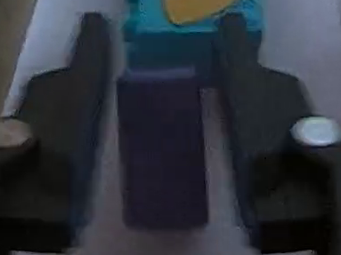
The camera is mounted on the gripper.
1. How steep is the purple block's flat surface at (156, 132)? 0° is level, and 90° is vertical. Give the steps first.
Normal (right, down, forward): (0.13, 0.63, -0.77)
Up: (-0.04, -0.46, -0.88)
Result: 67 deg.
